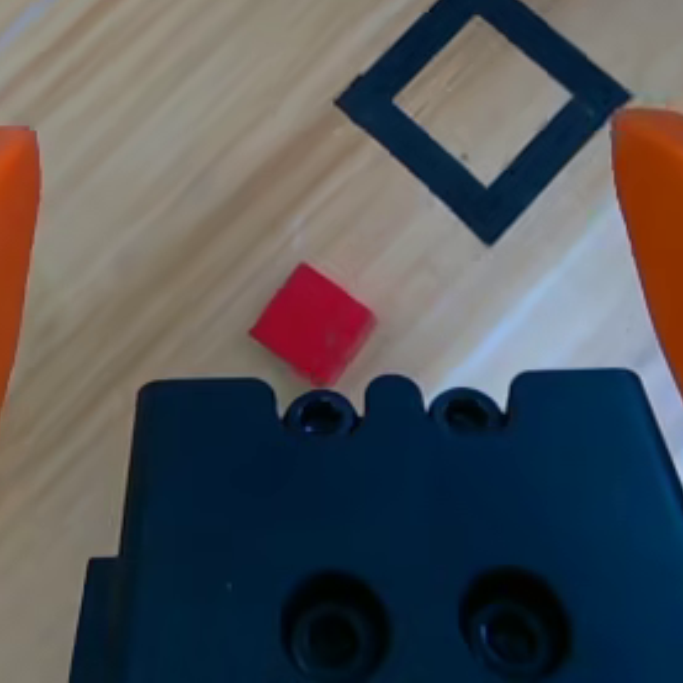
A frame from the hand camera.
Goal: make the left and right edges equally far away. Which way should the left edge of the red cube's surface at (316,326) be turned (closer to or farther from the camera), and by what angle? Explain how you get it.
Normal (right, down, forward): [-0.07, -0.06, -1.00]
Result: turn it closer to the camera by 5 degrees
